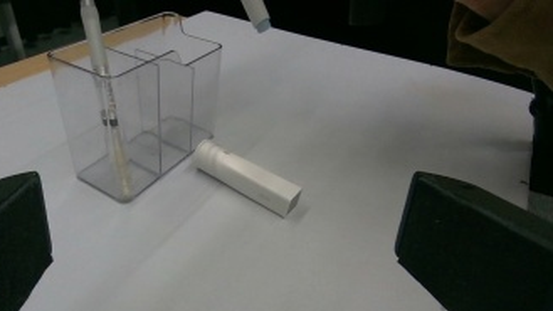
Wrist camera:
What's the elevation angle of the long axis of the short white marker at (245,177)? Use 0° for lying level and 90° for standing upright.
3 degrees
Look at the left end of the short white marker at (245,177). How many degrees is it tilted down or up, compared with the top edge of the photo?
up by 28 degrees
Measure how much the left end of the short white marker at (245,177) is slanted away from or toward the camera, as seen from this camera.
away by 20 degrees
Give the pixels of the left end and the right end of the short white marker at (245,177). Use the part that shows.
(194,150) and (296,204)
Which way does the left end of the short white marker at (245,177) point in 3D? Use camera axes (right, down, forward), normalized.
(-0.85, -0.43, 0.29)
